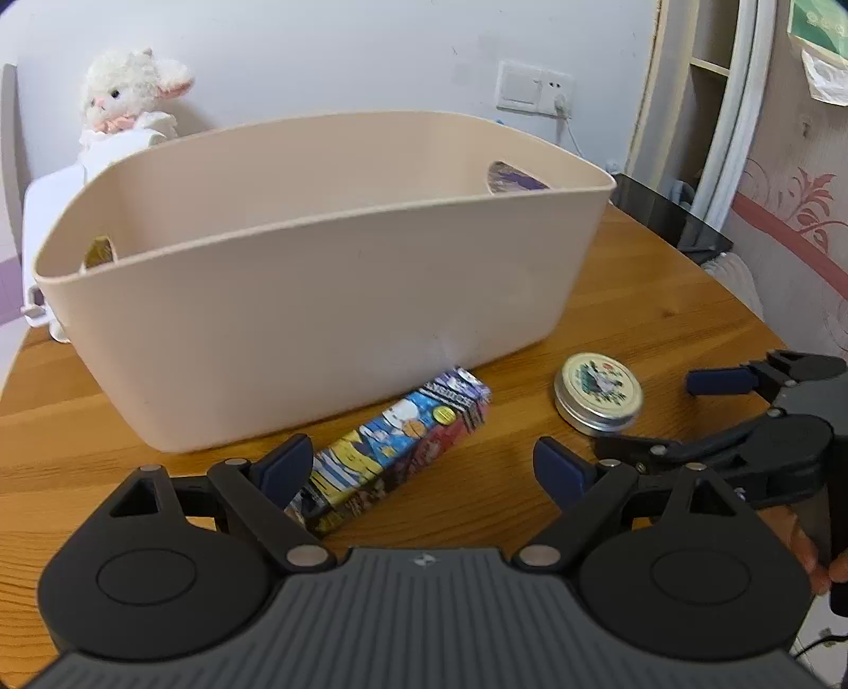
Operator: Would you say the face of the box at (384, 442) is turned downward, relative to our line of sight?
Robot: no
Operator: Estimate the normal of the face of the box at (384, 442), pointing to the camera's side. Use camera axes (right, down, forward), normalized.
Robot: (0.10, -0.72, -0.68)
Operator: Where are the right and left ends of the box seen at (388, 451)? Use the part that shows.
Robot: (480, 378) and (294, 521)
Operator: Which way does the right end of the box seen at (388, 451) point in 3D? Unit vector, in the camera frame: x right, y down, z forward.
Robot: (0.70, -0.46, 0.55)
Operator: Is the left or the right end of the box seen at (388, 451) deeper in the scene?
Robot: right
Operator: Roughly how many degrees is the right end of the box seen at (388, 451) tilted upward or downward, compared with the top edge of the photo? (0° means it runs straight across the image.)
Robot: 38° up
